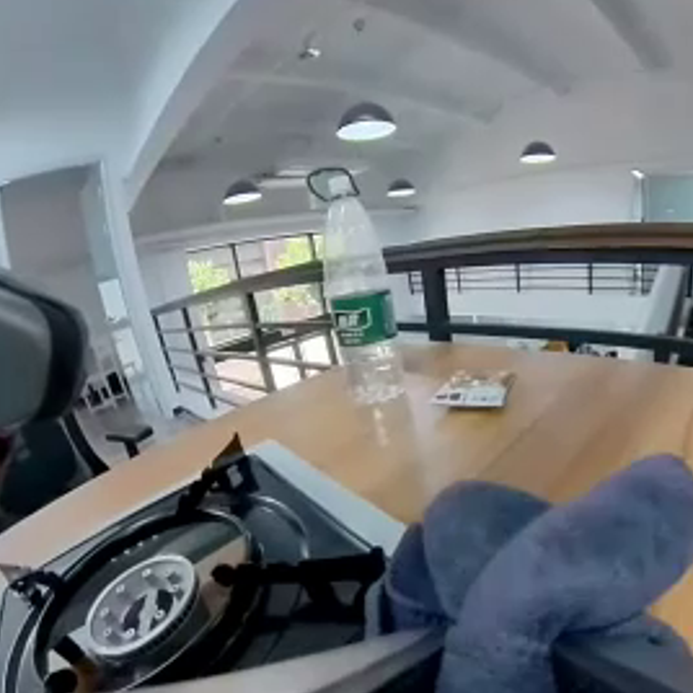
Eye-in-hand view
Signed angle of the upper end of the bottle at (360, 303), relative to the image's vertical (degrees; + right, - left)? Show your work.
Ends: upper (345, 197); lower (378, 402)
Result: -9
